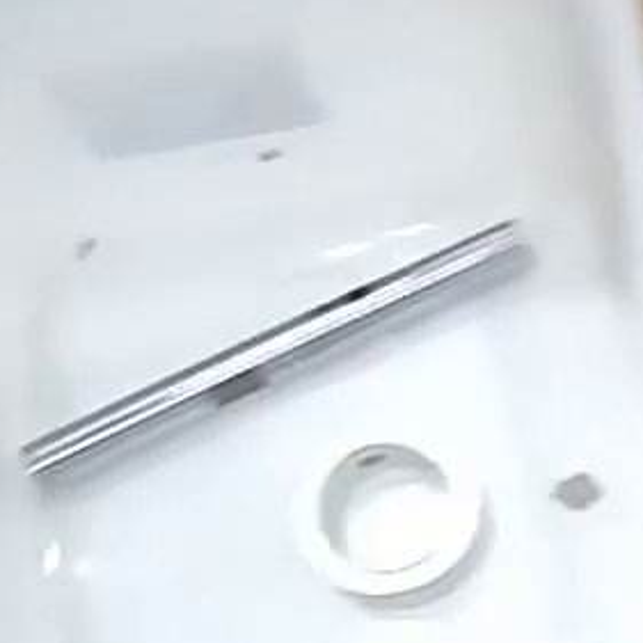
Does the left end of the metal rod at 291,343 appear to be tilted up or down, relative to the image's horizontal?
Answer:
down
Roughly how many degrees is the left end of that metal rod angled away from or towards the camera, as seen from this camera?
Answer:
7 degrees away
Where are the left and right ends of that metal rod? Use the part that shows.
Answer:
23,464 and 528,239
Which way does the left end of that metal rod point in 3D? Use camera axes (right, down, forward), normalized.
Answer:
[-0.89, 0.45, 0.09]
